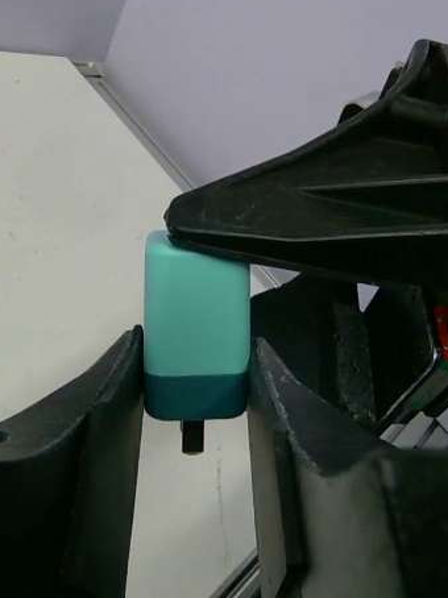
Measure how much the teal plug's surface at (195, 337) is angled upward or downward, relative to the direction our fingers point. 42 deg up.
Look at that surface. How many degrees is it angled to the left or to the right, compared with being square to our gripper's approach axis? 7 deg right.
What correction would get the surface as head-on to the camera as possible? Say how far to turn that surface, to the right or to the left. Turn it 2 deg left.
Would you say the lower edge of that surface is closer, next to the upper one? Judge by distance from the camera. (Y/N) N
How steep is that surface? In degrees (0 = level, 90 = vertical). 56 deg.
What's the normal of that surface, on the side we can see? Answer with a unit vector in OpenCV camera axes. x=0.09, y=0.17, z=-0.98
